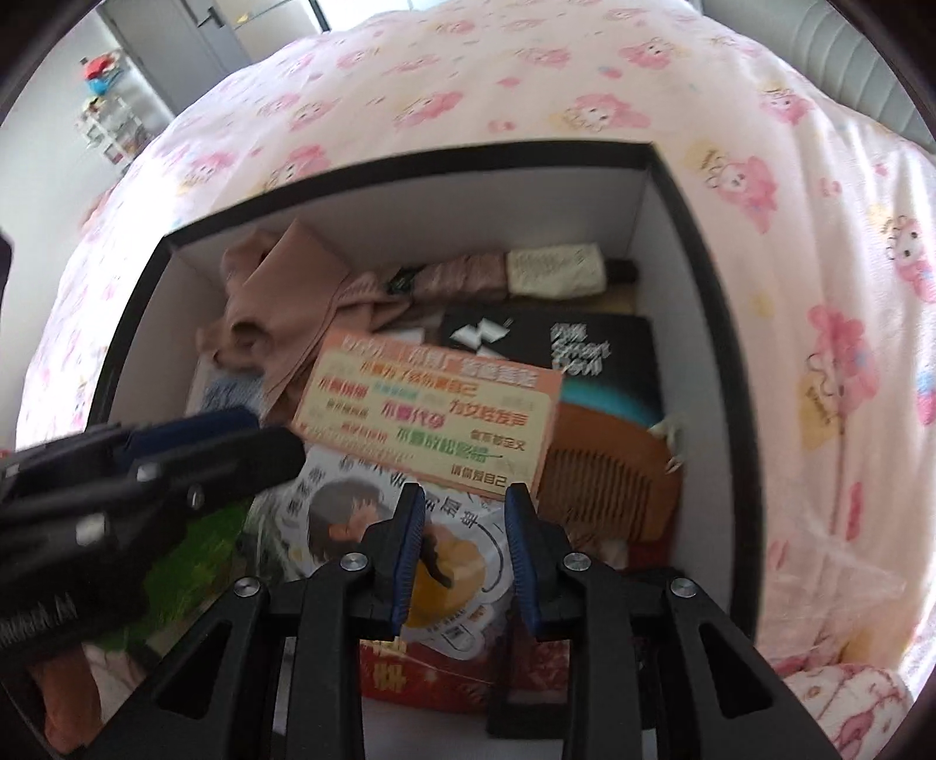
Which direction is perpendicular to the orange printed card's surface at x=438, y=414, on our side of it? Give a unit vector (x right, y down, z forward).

x=-0.22, y=-0.37, z=-0.90

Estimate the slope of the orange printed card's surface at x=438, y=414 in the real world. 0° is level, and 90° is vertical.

3°

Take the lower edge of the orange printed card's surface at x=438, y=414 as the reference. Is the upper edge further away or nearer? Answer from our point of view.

further away

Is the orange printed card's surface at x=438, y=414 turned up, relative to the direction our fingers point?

yes

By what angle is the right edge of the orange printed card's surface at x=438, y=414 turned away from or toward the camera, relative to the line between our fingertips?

toward the camera by 14°

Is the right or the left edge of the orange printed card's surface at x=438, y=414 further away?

the left edge

